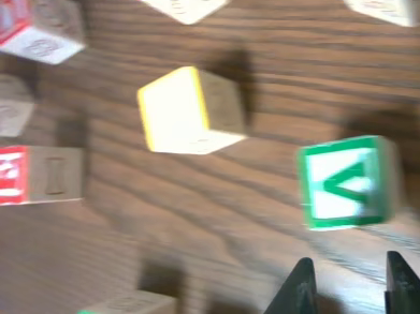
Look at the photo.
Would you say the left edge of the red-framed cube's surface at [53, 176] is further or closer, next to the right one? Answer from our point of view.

Closer

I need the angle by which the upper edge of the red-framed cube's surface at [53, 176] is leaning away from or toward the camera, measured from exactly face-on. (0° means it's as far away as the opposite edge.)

Away by 2 degrees

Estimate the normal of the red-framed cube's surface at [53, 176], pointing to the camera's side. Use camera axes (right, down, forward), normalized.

[0.80, -0.06, -0.60]

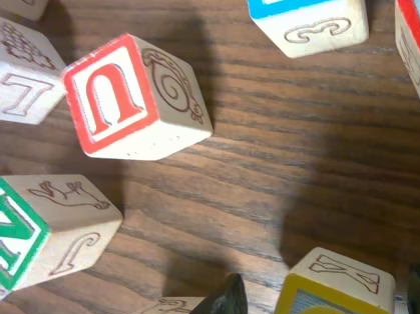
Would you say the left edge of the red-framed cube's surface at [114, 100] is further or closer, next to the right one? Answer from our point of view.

Further

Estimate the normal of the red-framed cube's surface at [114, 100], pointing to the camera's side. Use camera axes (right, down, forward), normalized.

[-0.54, -0.04, -0.84]

